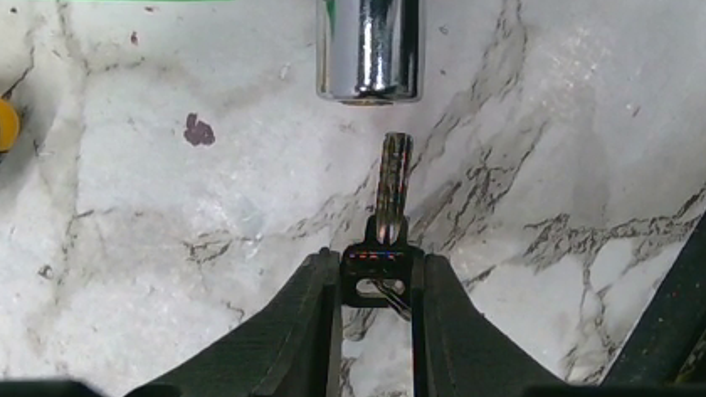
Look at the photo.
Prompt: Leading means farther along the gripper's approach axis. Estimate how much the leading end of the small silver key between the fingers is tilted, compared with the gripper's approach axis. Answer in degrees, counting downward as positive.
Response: -4

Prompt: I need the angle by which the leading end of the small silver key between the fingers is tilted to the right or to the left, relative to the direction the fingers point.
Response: 3 degrees right.

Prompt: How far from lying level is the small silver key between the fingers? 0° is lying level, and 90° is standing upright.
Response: 45 degrees.

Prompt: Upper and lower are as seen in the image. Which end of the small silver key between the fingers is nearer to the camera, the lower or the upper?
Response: Lower.

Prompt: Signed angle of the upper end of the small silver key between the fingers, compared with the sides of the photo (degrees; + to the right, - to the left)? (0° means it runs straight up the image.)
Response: 5

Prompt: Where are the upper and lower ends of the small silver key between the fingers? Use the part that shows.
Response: x=398, y=132 and x=388, y=245

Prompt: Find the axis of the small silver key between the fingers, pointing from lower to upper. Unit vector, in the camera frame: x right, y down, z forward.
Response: (0.10, -0.81, 0.57)

